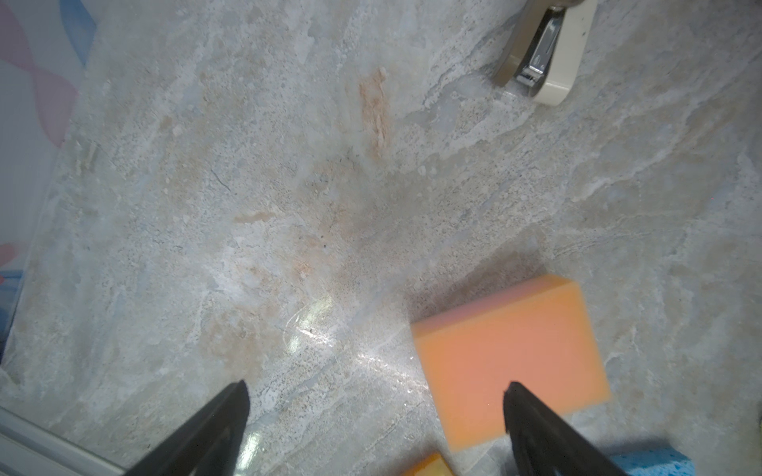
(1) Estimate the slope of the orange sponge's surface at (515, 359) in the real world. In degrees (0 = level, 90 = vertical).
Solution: 1 degree
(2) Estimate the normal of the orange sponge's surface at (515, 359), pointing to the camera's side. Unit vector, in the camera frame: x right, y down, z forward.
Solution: (-0.03, 0.04, -1.00)
